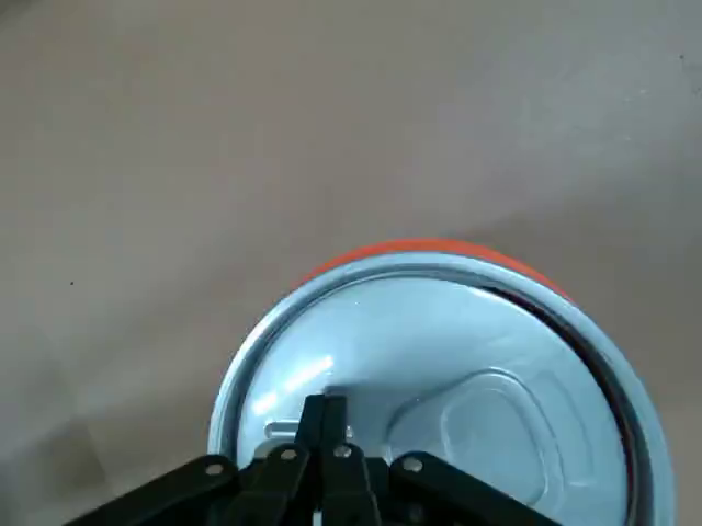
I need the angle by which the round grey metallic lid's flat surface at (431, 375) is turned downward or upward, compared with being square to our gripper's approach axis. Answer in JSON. {"direction": "up", "degrees": 4}
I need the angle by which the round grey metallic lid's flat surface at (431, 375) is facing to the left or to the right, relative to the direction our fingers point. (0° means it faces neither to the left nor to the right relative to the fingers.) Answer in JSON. {"direction": "left", "degrees": 11}
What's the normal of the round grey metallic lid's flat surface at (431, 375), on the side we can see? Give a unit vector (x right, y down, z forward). x=-0.19, y=0.04, z=-0.98
